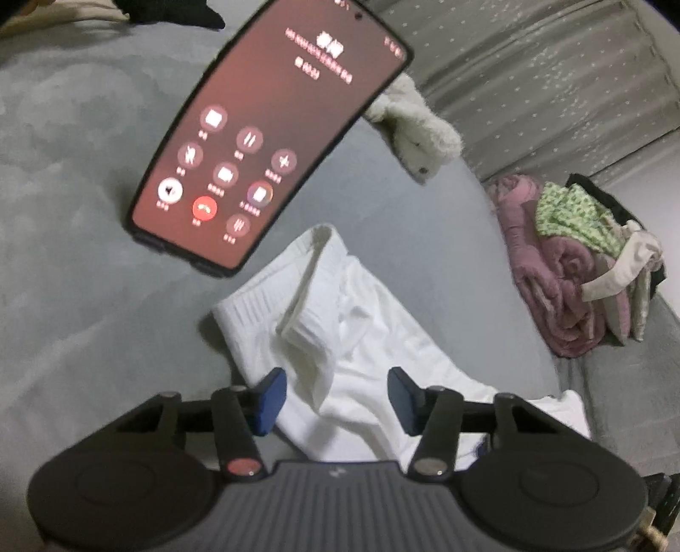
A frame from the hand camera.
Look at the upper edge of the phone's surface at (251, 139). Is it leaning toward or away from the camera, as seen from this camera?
Toward the camera.
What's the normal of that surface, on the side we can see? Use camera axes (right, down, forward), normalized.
x=0.29, y=0.58, z=-0.76
